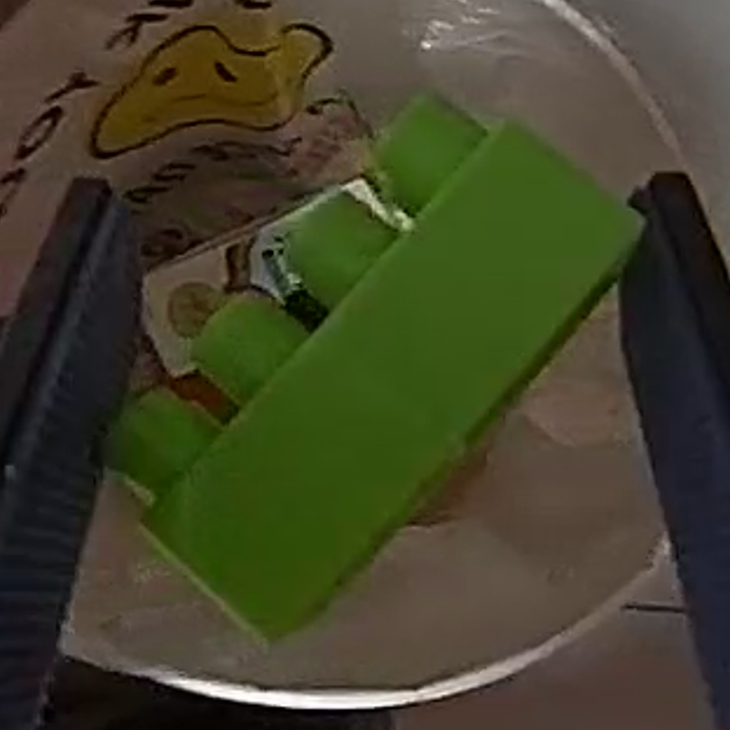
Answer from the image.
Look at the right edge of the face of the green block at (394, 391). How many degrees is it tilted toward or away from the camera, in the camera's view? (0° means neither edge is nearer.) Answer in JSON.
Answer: {"direction": "away", "degrees": 6}
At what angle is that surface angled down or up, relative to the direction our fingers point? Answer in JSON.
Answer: {"direction": "up", "degrees": 36}
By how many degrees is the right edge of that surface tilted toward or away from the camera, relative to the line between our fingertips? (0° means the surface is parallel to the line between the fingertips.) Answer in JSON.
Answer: {"direction": "away", "degrees": 5}
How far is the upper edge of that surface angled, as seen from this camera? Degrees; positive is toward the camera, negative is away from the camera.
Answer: 0
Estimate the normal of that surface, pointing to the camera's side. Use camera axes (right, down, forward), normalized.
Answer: [0.09, -0.02, -1.00]
